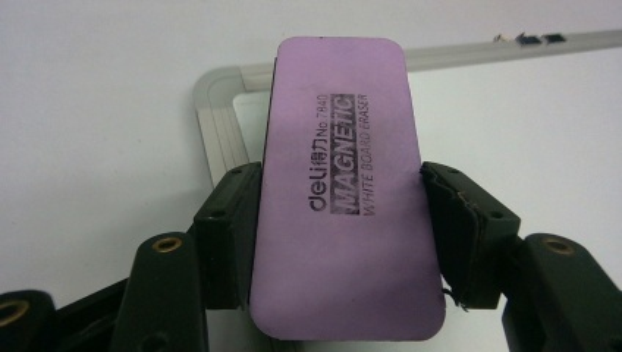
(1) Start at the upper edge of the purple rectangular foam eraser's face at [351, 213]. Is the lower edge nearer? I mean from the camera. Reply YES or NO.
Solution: YES
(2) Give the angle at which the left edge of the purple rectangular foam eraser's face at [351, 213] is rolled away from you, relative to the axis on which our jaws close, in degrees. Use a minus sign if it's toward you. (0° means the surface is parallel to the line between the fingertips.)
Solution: -2
